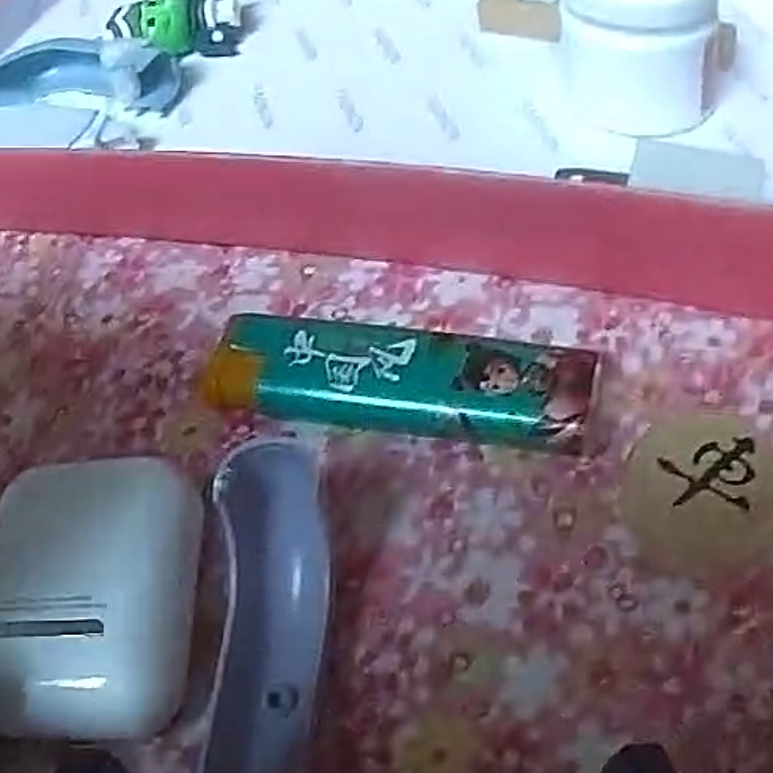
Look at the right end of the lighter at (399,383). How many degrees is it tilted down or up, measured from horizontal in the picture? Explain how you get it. Ends: right (593,412); left (204,358)
Result: Down by 8°
